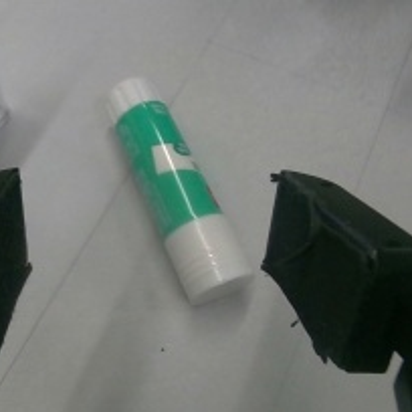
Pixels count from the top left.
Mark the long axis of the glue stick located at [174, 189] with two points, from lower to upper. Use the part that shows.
[225, 293] and [121, 83]
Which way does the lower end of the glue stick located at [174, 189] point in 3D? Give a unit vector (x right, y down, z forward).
x=0.43, y=0.83, z=-0.35
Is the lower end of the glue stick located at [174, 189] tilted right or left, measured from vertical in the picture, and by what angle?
26° right
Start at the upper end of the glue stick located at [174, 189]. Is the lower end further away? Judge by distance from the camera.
Nope
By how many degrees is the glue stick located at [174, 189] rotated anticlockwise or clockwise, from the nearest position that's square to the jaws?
27° anticlockwise
